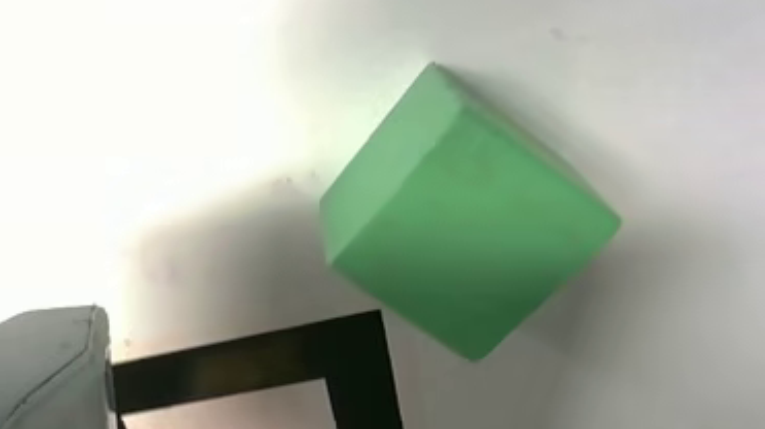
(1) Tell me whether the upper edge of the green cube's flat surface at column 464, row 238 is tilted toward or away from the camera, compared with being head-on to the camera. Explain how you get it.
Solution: Normal (right, down, forward): (0.11, 0.36, -0.93)
Result: toward
